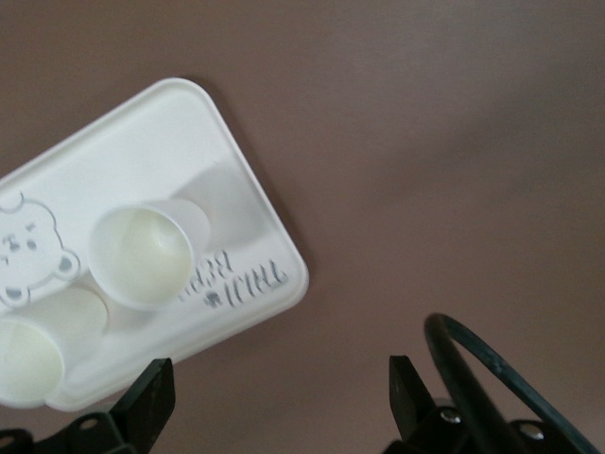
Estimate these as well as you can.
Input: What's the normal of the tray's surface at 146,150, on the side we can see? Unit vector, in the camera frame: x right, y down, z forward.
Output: x=-0.04, y=0.24, z=-0.97
